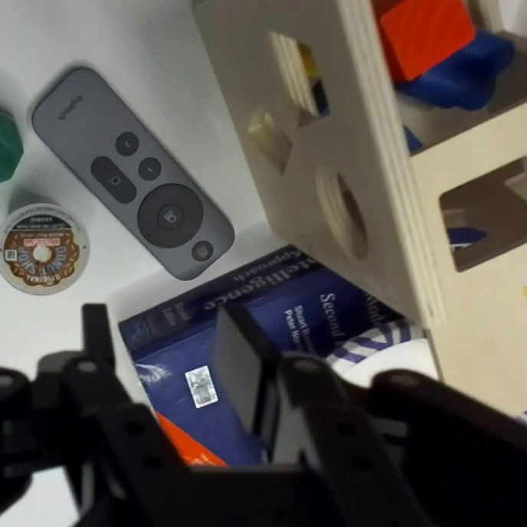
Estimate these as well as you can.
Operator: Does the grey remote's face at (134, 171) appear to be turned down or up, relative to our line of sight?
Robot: Down
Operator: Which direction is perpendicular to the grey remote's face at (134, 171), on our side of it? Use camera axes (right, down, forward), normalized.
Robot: [0.38, 0.31, -0.87]
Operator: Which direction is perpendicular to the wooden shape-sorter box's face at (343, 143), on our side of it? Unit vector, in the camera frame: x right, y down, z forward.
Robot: [-0.88, 0.42, -0.23]
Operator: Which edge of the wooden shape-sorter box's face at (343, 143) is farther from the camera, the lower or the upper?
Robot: The lower edge
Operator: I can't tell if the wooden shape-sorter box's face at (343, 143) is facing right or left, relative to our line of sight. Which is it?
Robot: Left
